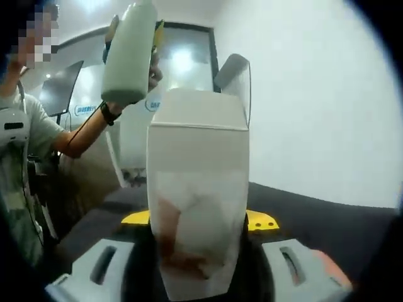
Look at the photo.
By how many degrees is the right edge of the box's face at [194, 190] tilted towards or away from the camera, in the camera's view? 7 degrees away
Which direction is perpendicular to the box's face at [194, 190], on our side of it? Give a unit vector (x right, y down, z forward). [0.16, -0.05, -0.99]
